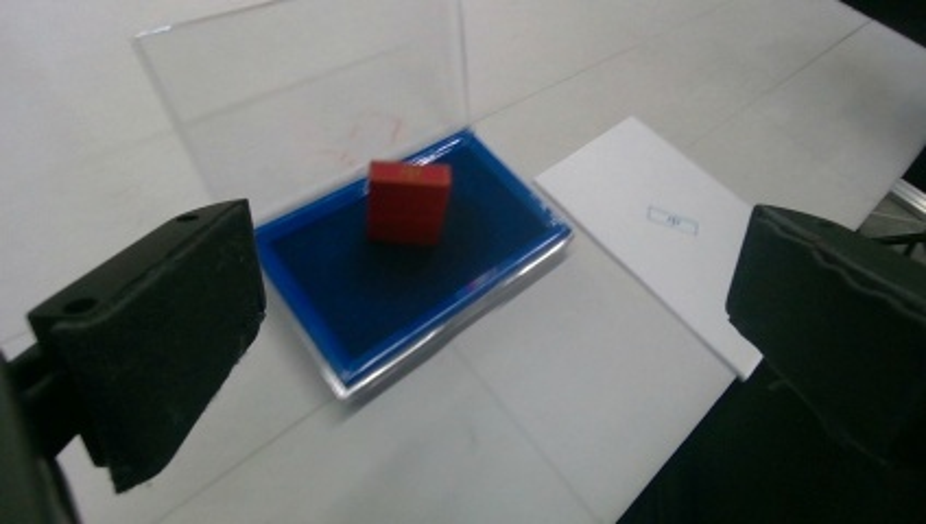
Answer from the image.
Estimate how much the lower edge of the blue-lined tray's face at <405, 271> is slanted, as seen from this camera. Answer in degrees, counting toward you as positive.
31

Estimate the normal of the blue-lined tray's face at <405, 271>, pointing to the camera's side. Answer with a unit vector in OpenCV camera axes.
(0.16, -0.52, -0.84)

